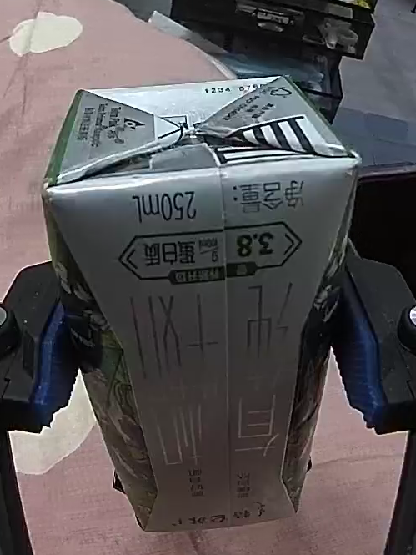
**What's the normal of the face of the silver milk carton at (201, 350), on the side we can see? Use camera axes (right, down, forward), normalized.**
x=0.11, y=0.59, z=-0.80

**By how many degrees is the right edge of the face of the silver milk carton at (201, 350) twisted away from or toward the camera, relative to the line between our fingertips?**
away from the camera by 6°

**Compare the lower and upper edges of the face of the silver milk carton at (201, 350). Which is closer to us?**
the upper edge

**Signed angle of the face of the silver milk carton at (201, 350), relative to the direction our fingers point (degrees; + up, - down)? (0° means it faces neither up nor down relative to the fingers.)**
0

